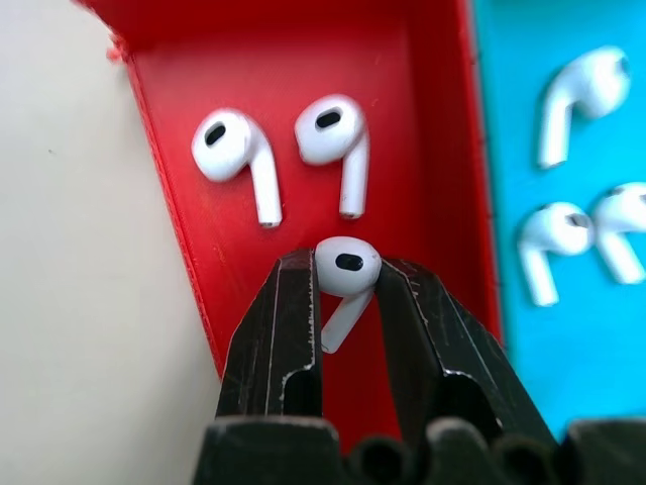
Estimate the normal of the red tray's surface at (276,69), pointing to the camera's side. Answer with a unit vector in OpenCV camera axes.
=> [0.09, 0.25, -0.96]
